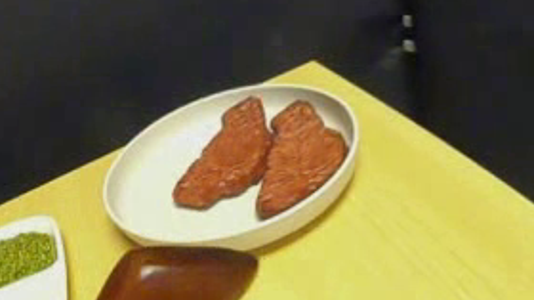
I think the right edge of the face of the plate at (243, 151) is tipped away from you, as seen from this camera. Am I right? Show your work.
Normal (right, down, forward): x=-0.37, y=-0.73, z=-0.58
Result: no
